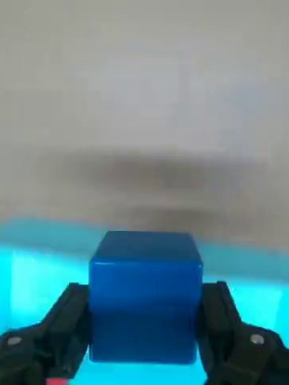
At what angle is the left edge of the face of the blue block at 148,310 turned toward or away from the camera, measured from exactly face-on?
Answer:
away by 2 degrees
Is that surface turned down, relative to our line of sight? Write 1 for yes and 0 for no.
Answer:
1
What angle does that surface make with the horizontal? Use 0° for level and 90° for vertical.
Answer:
2 degrees
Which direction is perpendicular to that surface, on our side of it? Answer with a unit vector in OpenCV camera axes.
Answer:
[-0.05, 0.17, -0.98]
